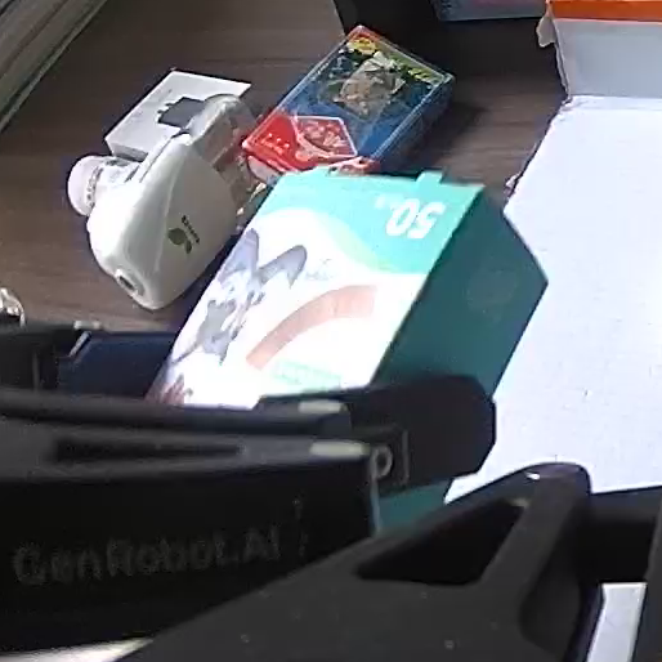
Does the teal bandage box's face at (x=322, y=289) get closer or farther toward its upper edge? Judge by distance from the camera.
farther
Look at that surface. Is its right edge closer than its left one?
yes
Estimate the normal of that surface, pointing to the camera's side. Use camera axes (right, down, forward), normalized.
x=-0.59, y=-0.55, z=-0.59
